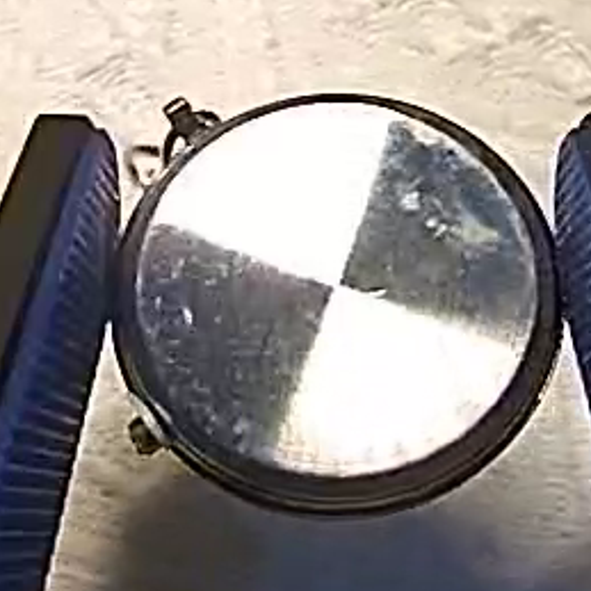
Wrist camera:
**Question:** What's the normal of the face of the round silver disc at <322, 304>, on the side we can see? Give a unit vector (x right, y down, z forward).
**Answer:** [-0.11, -0.26, -0.96]

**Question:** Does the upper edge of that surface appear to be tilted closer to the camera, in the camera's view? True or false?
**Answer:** false

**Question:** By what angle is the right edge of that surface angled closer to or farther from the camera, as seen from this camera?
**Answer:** 6 deg closer to the camera

